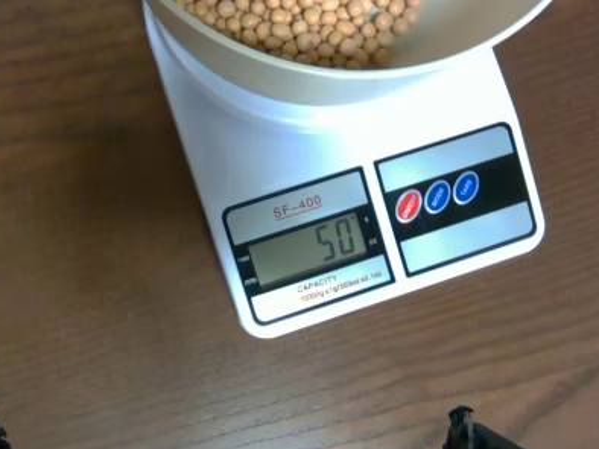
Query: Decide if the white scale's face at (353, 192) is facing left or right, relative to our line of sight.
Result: Right
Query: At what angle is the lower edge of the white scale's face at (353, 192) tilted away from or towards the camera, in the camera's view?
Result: 8 deg towards the camera
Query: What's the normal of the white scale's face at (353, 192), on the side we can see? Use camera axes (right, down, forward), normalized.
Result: x=0.21, y=-0.07, z=-0.98
